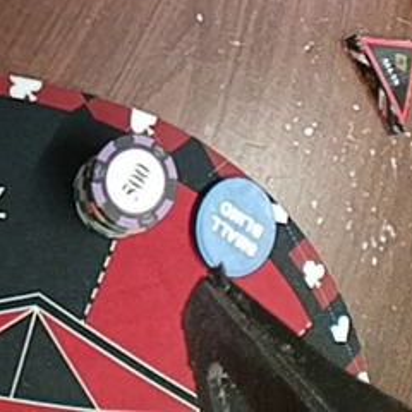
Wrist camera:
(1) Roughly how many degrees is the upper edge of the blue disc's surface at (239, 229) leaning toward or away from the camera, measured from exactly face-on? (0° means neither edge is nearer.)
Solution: Away by 2 degrees.
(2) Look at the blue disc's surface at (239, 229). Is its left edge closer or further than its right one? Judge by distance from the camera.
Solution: Closer.
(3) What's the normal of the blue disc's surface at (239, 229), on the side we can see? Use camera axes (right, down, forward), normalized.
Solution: (0.53, -0.06, -0.85)
